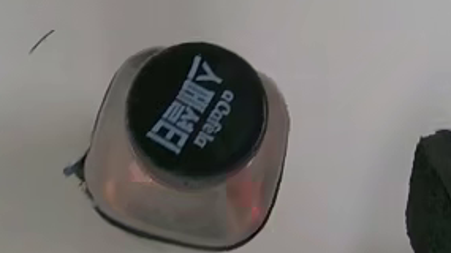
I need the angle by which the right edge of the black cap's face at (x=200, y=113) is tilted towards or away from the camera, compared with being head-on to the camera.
1 degree away
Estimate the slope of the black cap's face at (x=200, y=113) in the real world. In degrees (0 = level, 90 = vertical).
3 degrees
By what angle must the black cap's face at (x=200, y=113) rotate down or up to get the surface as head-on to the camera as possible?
turn it 14 degrees down
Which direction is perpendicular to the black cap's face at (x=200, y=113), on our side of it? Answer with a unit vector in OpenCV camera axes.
[0.06, -0.22, -0.97]
